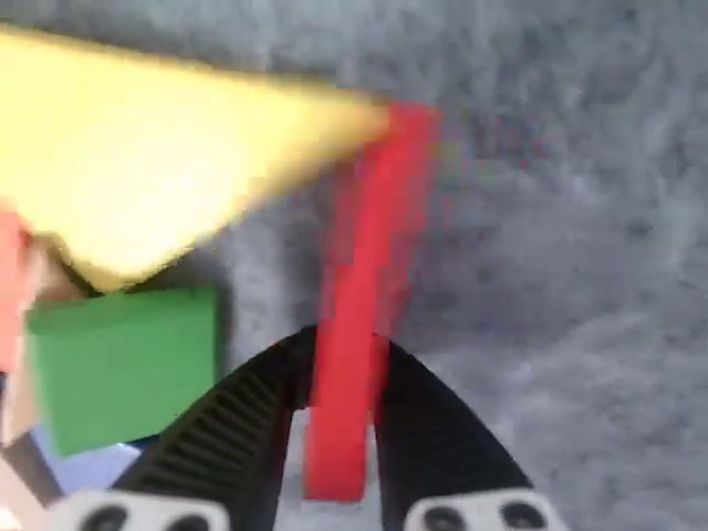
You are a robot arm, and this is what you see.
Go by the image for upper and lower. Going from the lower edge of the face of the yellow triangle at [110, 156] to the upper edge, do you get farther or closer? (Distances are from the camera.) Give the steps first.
Normal (right, down, forward): x=-0.12, y=0.49, z=-0.86
Result: closer
